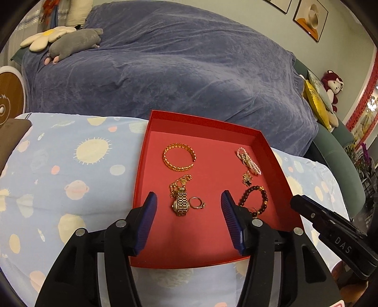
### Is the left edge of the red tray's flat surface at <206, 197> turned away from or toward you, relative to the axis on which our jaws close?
toward

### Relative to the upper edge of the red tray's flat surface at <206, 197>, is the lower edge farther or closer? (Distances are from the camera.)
closer

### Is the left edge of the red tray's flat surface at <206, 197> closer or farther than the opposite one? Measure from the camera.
closer

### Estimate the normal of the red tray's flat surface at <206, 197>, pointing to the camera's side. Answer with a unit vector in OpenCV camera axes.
[0.25, -0.66, -0.71]

